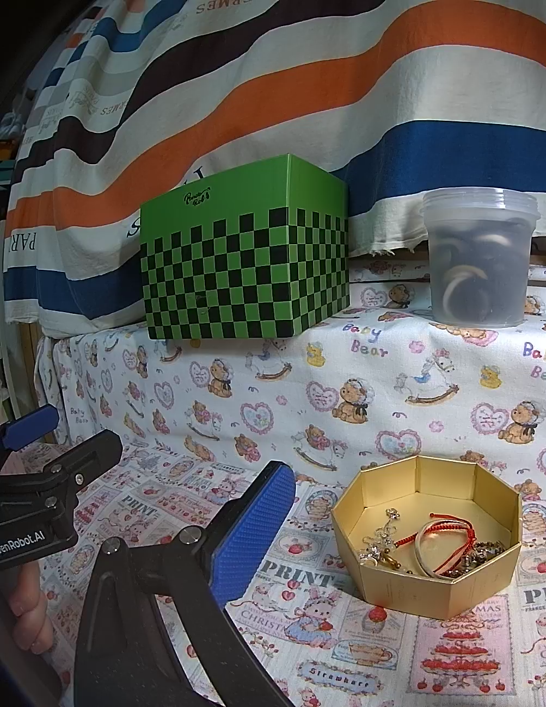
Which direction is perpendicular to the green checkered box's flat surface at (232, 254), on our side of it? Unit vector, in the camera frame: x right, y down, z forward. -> x=-0.50, y=0.31, z=-0.81
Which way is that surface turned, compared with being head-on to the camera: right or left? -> left
